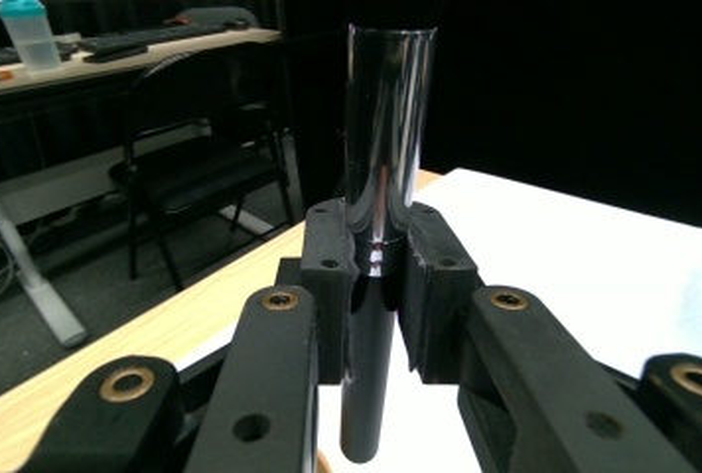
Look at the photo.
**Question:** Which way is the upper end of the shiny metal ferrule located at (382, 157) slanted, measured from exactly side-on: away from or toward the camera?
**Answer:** toward

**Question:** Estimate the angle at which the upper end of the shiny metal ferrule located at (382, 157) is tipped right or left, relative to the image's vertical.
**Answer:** right by 3°

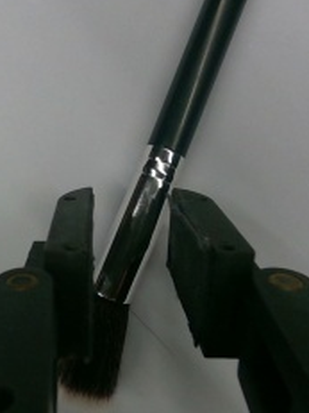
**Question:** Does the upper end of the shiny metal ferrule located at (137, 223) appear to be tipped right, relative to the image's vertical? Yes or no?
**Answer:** yes

